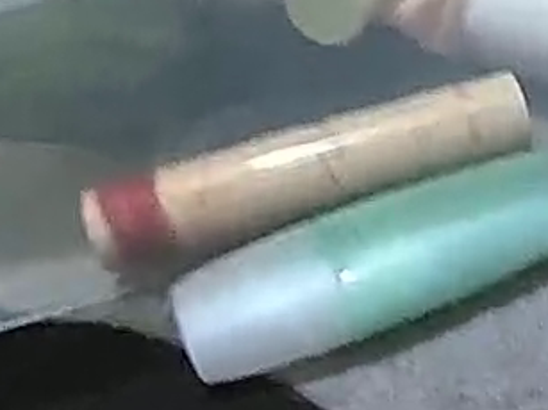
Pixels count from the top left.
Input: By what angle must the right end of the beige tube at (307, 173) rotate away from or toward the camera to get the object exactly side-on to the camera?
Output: Turn it 4° away from the camera
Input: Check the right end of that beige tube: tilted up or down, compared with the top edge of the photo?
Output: Up
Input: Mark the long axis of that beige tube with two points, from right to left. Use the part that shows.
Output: (525, 100) and (90, 248)
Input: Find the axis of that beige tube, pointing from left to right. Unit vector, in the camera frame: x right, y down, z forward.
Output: (0.94, -0.32, -0.11)
